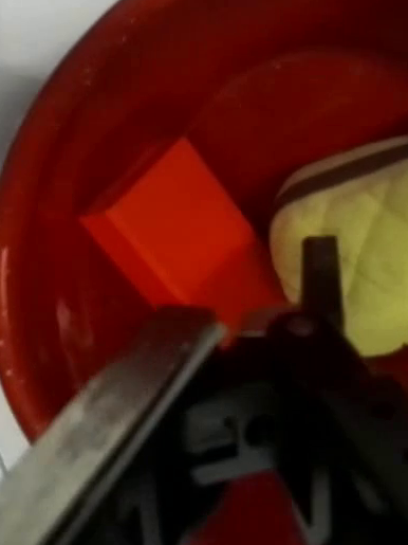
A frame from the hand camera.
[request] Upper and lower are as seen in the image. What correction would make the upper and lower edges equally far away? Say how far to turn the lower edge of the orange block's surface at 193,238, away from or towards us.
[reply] Turn it away from us by 7°.
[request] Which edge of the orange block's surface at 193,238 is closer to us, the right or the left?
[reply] Left.
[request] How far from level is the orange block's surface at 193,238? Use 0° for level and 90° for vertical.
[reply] 39°.
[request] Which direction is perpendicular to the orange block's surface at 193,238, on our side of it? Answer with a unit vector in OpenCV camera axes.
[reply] [0.52, -0.07, -0.85]
